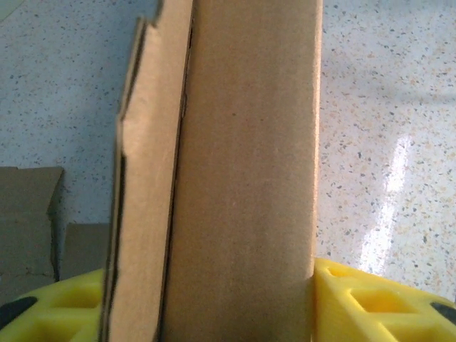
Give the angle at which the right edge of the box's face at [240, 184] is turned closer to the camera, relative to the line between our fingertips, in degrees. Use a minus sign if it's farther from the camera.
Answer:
0
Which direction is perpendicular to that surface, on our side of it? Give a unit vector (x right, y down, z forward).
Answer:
x=-0.03, y=-0.16, z=-0.99
